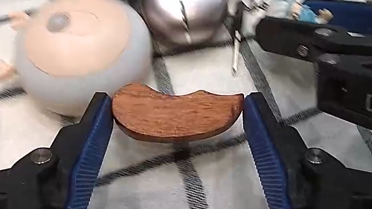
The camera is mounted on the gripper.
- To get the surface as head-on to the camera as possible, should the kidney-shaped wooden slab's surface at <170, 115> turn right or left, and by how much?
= turn it left by 7°
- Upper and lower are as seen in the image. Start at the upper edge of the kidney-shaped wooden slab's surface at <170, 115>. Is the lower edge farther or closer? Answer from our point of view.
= closer
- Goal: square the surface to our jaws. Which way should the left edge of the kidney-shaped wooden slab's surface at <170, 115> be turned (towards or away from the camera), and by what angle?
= turn it away from the camera by 6°
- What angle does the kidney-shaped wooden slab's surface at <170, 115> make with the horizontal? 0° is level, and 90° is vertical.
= 3°
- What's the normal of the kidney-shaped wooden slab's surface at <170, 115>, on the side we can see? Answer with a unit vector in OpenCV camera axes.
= [0.15, -0.43, -0.89]
